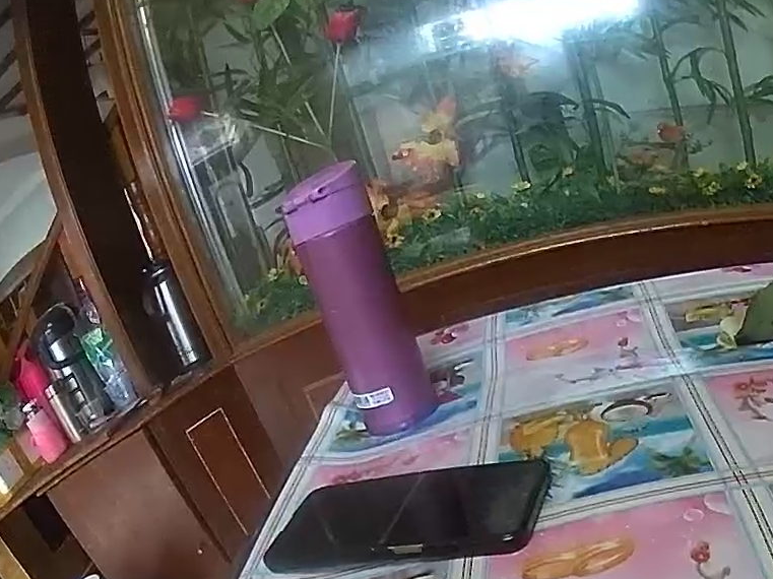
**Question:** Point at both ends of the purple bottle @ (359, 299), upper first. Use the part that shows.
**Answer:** (316, 172) and (407, 427)

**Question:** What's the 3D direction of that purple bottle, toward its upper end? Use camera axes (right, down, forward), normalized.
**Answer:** [-0.34, -0.93, -0.14]

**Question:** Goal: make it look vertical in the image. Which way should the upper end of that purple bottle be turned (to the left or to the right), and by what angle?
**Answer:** turn it 20° right

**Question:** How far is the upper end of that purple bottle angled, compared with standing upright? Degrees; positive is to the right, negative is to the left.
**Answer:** 0

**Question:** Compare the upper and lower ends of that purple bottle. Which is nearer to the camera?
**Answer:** upper

